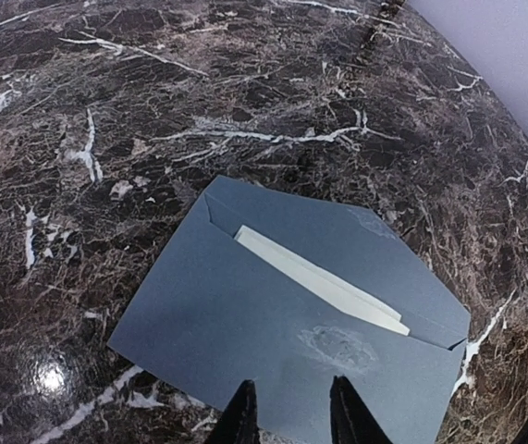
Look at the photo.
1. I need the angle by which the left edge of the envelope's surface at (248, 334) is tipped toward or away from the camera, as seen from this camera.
5° toward the camera.
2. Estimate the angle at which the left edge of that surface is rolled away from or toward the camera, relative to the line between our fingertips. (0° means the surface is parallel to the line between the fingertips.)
13° toward the camera.
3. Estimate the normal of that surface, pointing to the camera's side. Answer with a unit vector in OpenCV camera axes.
(0.14, -0.37, -0.92)
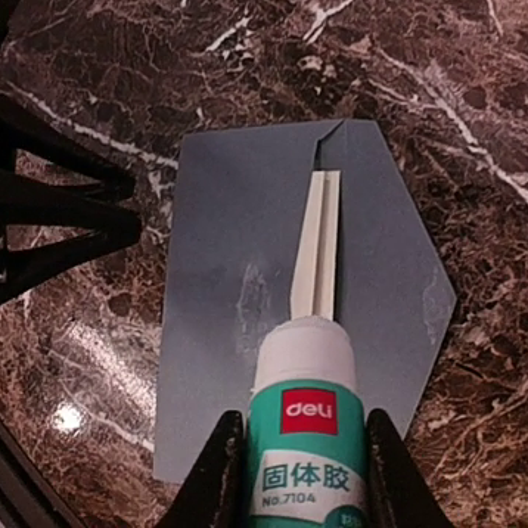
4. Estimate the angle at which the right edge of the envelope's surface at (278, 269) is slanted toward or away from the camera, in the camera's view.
15° toward the camera.
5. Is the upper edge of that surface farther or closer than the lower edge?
Farther.
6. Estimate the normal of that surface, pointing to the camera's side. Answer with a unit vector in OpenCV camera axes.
(-0.28, -0.23, -0.93)
